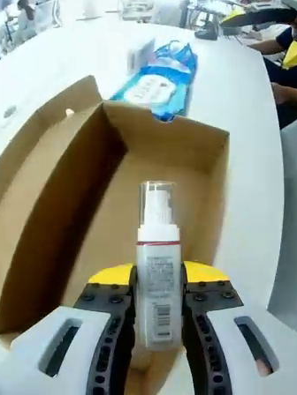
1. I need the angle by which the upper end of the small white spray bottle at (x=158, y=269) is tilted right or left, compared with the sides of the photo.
0 degrees
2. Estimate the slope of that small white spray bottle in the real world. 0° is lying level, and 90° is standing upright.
3 degrees
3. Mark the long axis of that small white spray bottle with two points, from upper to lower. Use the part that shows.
(x=158, y=181) and (x=157, y=354)
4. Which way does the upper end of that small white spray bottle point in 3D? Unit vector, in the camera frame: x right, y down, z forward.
x=0.03, y=-0.94, z=0.33
